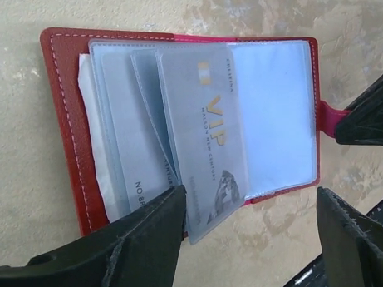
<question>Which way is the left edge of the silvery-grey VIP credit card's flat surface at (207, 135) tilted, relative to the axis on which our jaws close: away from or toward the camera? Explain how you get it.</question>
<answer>Normal (right, down, forward): (0.72, 0.04, -0.69)
Line between the fingertips: (0.98, 0.01, -0.21)
Result: Toward.</answer>
